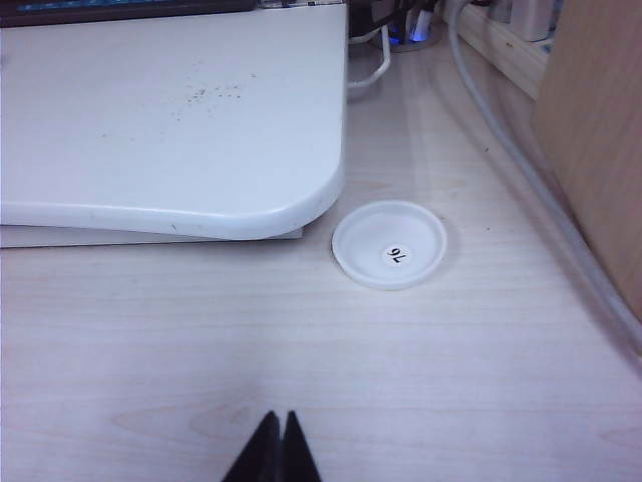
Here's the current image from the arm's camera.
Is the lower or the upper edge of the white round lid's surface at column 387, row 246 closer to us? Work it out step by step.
Normal (right, down, forward): [-0.08, -0.62, -0.78]
Result: lower

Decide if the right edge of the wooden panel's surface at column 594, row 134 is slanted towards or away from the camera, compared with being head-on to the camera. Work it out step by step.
Normal (right, down, forward): [-1.00, 0.02, 0.07]
Result: towards

